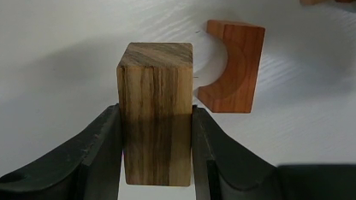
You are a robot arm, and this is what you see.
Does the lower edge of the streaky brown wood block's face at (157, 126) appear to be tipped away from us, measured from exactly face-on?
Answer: yes
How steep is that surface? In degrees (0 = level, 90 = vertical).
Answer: 20°
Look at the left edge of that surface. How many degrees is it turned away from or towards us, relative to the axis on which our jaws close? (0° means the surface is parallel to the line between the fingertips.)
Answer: away by 3°
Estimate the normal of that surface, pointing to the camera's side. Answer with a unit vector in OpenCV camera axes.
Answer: x=-0.03, y=0.47, z=-0.88
